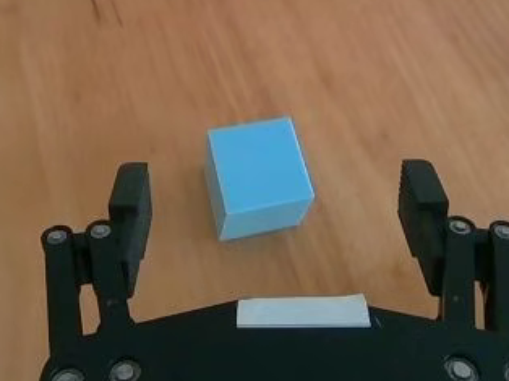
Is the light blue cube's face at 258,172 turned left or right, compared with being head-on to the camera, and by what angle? right by 7 degrees
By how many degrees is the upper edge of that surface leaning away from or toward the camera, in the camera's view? away by 21 degrees
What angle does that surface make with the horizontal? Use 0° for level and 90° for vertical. 1 degree
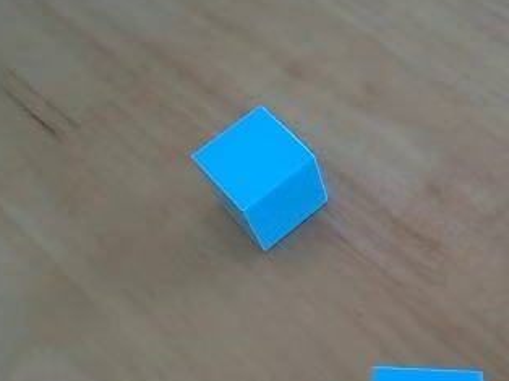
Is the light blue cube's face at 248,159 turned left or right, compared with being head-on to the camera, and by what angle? left by 17 degrees
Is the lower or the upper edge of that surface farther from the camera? upper
